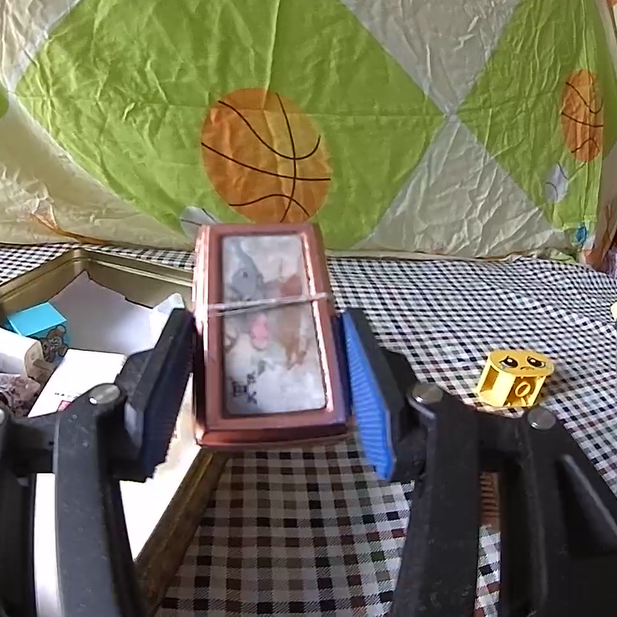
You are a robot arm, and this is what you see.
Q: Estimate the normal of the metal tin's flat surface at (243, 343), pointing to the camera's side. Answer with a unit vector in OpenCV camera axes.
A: (0.17, -0.41, -0.89)
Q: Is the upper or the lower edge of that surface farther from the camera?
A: Upper
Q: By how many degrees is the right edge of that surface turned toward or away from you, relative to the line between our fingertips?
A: Away by 4 degrees
